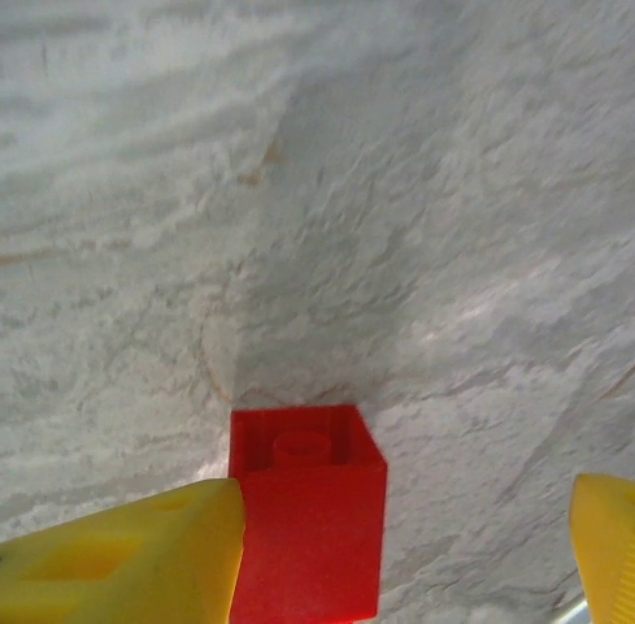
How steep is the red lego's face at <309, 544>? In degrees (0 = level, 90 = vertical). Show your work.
Normal (right, down, forward): x=0.14, y=0.21, z=-0.97
Up: x=0.14, y=0.22, z=-0.97
Result: 1 degree
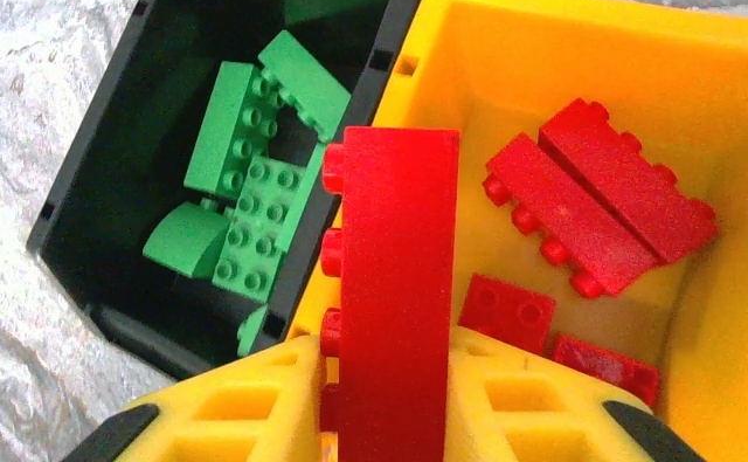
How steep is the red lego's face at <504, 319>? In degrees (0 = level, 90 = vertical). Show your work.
Normal (right, down, forward): x=-0.30, y=-0.15, z=-0.94
Up: x=-0.31, y=-0.12, z=-0.94
Result: 2 degrees
